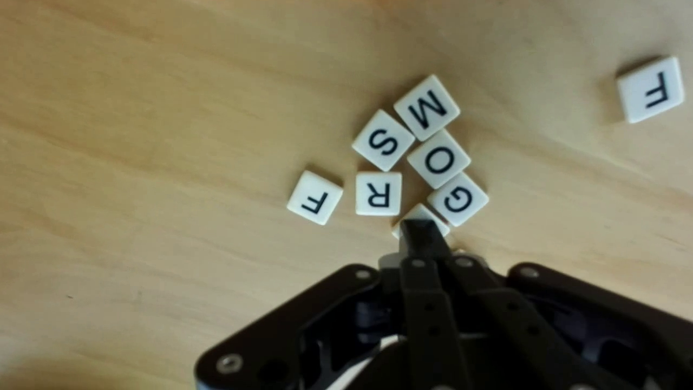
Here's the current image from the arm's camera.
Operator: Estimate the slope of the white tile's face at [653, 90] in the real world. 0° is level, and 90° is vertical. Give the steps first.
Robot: Normal (right, down, forward): (-0.10, 0.40, -0.91)
Up: (-0.05, 0.41, -0.91)
Result: 3 deg.
